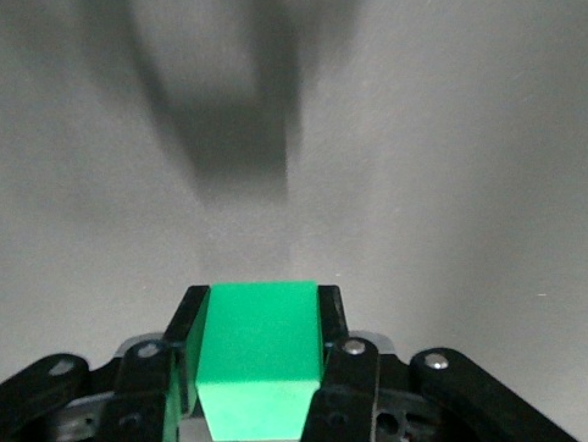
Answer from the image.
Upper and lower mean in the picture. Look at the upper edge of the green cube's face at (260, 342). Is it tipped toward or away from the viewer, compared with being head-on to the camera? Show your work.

Normal (right, down, forward): (0.00, -0.75, -0.66)
Result: away

